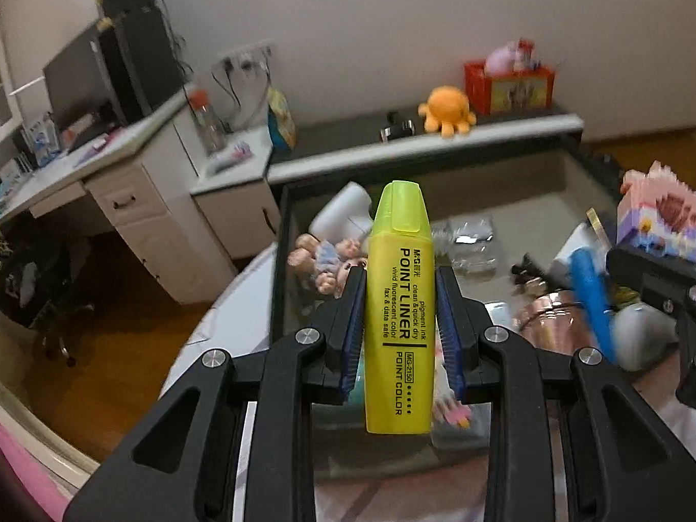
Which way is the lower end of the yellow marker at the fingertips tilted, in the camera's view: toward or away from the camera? Toward.
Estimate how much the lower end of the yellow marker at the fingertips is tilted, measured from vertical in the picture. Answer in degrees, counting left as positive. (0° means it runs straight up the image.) 1
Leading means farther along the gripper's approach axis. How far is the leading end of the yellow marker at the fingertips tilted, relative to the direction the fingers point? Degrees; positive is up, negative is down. 44
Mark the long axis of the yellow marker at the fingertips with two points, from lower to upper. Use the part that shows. <396, 434> and <402, 180>
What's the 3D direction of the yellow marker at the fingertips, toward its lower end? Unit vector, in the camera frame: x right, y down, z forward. x=-0.09, y=0.95, z=-0.31
